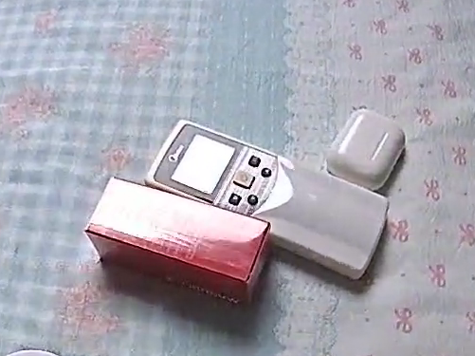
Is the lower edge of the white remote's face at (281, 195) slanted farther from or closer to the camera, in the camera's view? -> closer
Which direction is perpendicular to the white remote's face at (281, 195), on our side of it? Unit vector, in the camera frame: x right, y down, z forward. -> (-0.04, -0.49, -0.87)
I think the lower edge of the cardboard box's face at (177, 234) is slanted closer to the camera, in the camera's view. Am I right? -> yep
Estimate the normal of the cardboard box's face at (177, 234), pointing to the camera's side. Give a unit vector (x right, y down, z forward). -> (-0.03, -0.52, -0.85)
